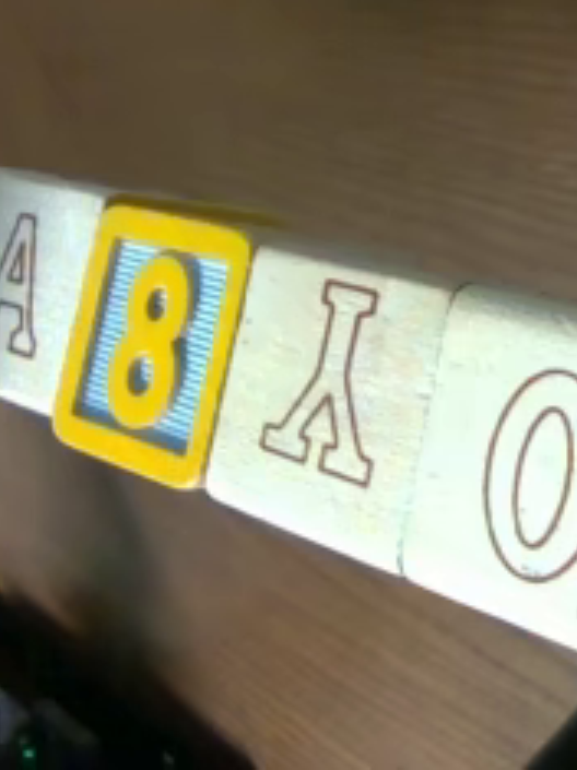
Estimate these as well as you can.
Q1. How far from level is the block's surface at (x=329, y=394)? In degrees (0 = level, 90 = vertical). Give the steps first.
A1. Normal (right, down, forward): x=-0.71, y=-0.07, z=-0.70
Up: x=-0.81, y=0.30, z=-0.50
Result: 25°

